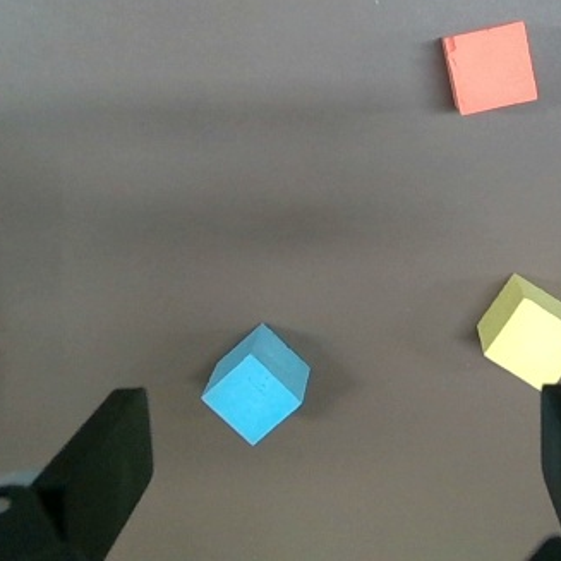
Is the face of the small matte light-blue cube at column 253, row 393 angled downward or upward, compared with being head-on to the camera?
Downward.
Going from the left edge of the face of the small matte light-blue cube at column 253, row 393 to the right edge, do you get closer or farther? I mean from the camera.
Closer.
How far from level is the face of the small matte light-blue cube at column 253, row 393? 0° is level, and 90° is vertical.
1°.
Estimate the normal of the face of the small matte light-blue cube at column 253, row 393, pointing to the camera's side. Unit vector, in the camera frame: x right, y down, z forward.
[-0.17, 0.35, -0.92]
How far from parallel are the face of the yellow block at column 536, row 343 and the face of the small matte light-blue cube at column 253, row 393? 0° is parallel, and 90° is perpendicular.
3°.
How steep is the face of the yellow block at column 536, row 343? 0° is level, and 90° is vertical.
2°.
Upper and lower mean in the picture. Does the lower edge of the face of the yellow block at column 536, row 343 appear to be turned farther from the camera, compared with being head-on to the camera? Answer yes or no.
Yes.
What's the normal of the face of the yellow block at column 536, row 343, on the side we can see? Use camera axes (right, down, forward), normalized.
[-0.21, 0.34, -0.92]
